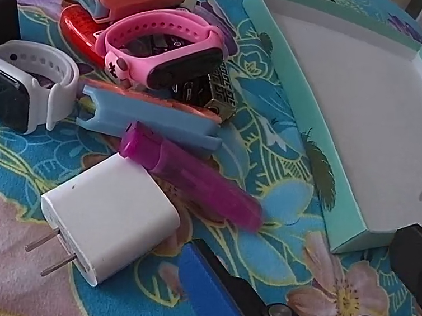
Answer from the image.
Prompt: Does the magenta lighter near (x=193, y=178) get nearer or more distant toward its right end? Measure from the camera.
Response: More distant.

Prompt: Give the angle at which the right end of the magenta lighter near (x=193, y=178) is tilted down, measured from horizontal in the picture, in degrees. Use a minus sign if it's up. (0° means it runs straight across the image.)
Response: 35

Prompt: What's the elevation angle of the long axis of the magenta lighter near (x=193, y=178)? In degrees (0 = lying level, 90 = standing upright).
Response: 23°.

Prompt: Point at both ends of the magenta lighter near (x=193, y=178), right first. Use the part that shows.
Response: (x=260, y=226) and (x=124, y=131)

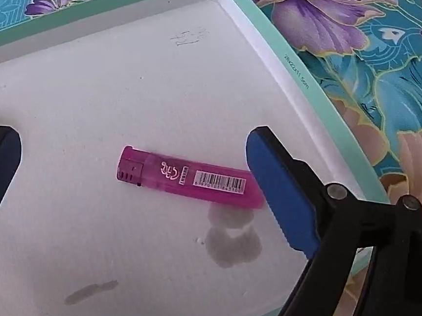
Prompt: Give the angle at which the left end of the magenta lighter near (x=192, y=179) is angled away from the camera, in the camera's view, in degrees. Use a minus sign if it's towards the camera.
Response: 5

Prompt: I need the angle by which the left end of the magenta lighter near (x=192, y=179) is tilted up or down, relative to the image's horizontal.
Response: Up by 12°.

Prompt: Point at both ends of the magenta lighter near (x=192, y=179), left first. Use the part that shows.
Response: (x=119, y=162) and (x=266, y=192)

